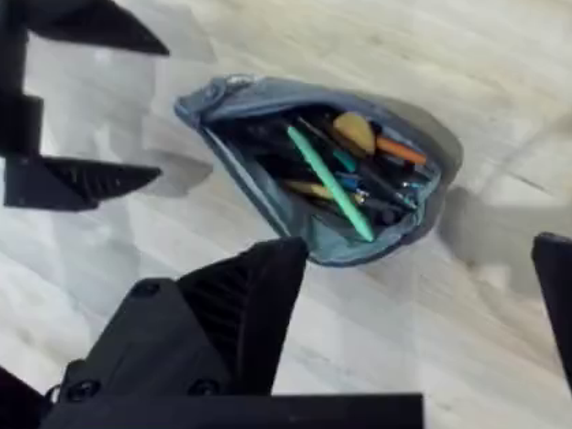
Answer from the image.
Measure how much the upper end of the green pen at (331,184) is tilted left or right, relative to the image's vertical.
36° left.
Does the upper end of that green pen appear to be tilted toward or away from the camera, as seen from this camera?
Away.
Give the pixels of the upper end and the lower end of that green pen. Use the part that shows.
(289,125) and (372,240)
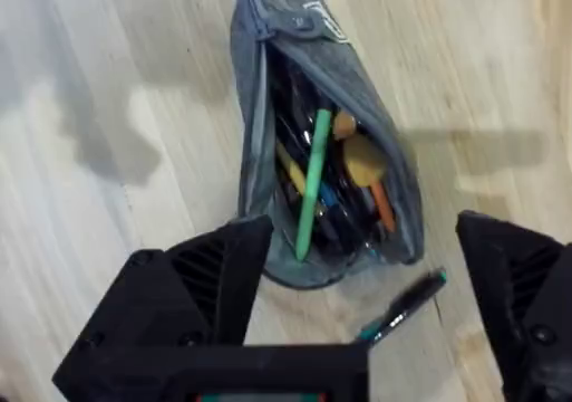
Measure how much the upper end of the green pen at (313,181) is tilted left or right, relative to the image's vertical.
10° right.
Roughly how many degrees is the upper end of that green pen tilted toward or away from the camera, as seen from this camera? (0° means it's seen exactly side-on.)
5° toward.
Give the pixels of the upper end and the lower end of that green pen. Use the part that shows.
(326,101) and (299,260)
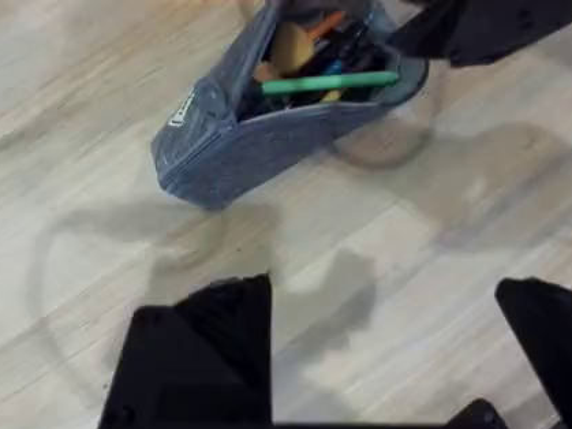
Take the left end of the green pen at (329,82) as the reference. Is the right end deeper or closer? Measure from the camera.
Deeper.
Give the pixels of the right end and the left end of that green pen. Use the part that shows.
(399,76) and (261,88)
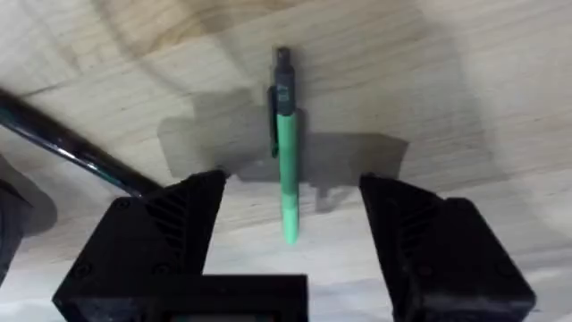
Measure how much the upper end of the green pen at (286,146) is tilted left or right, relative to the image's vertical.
3° left.
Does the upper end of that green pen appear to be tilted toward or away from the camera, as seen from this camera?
Toward.
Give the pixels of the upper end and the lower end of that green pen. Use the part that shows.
(280,47) and (291,243)
